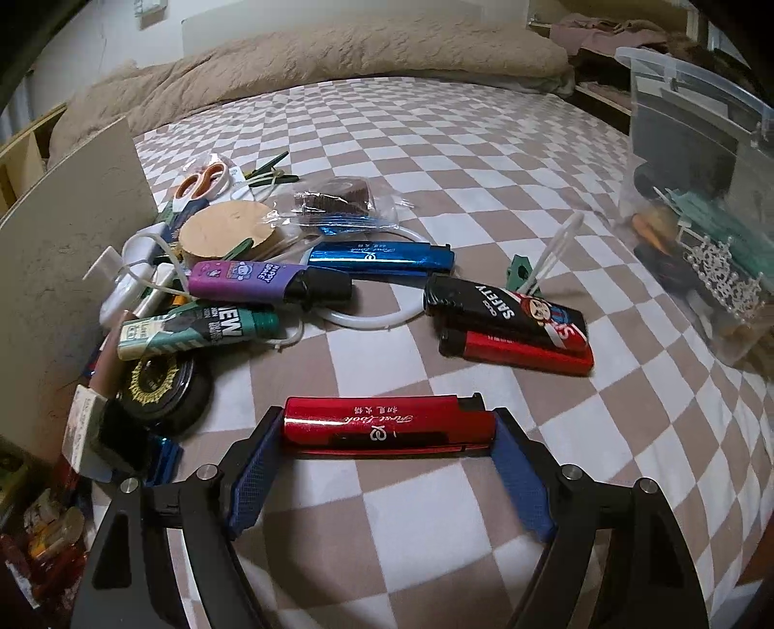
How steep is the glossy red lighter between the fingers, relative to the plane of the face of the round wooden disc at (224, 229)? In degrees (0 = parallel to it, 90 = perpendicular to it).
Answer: 13 deg
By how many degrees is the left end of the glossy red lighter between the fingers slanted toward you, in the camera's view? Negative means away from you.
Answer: 1
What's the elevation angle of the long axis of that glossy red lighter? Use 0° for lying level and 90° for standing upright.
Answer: 1 deg
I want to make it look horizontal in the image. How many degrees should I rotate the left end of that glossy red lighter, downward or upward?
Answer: Turn it up by 2 deg
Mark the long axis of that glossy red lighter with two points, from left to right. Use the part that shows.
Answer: (283, 426) and (495, 420)
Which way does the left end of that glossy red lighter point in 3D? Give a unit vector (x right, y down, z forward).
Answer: x=-1.00, y=0.02, z=-0.01
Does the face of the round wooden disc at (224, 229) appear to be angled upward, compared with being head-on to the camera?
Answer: Yep
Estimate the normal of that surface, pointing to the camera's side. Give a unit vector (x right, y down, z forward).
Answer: x=0.22, y=-0.64, z=-0.74
